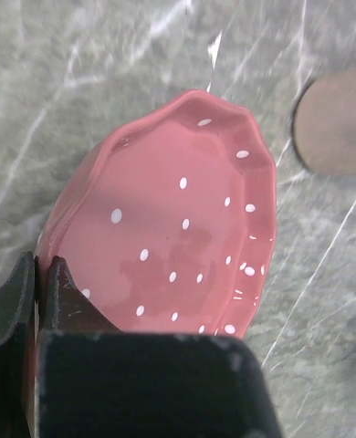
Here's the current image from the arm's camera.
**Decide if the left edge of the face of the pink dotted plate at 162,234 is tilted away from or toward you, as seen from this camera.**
toward

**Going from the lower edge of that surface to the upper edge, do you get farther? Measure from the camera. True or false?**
false

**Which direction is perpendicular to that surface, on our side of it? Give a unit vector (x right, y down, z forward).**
(0.69, 0.15, -0.71)

